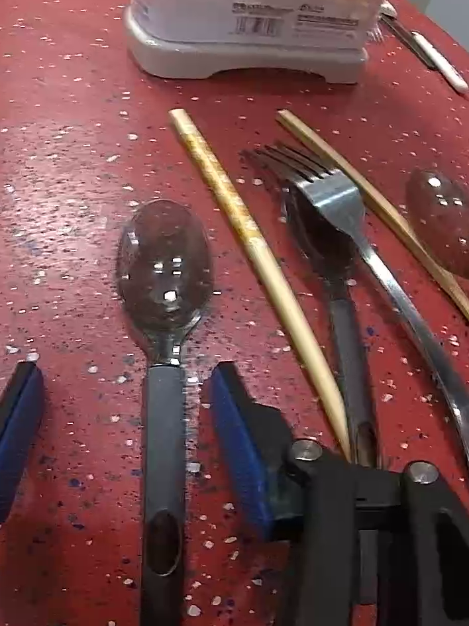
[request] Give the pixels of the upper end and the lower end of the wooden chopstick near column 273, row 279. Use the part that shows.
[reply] column 173, row 109 and column 354, row 456
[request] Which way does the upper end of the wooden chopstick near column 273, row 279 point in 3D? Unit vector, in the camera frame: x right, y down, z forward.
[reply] x=-0.41, y=-0.87, z=0.28
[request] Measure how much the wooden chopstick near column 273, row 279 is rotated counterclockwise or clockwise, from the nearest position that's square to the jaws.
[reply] CCW by 25°.
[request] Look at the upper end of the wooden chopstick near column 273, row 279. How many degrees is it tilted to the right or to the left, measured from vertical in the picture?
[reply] Left by 27°.
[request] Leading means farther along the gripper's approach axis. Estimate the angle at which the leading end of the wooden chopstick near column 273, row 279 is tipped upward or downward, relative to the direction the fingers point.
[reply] Up by 45°.
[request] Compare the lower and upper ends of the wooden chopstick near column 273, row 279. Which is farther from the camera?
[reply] Upper.
